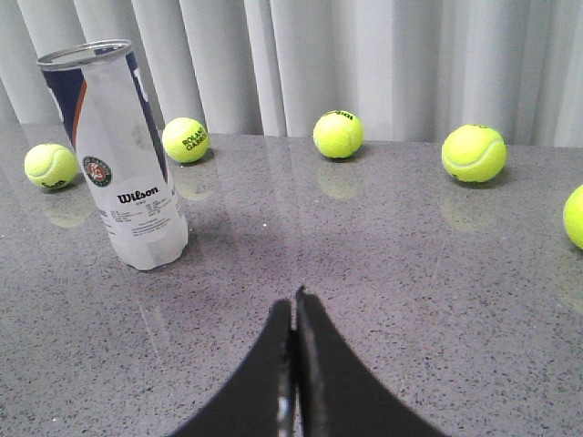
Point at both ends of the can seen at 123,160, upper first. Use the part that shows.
83,44 and 159,266
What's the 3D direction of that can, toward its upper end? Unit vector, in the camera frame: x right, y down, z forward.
[-0.09, -0.82, -0.57]
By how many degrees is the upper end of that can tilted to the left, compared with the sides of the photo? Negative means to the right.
19
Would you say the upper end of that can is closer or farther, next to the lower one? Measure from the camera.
Closer
